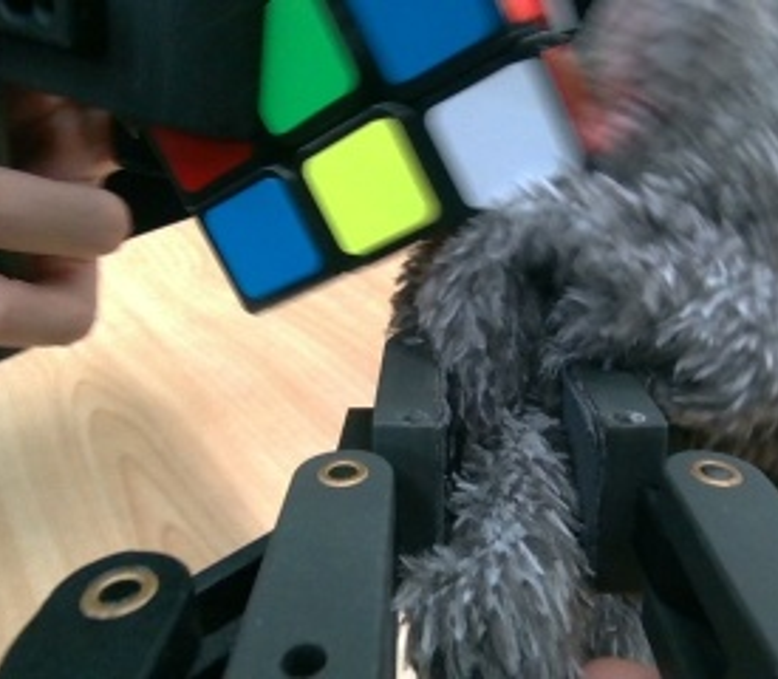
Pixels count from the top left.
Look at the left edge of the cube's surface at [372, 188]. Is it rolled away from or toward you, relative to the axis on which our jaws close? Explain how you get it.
Normal (right, down, forward): x=-0.22, y=0.37, z=-0.90
Line between the fingertips: x=1.00, y=0.01, z=-0.08
Result: away
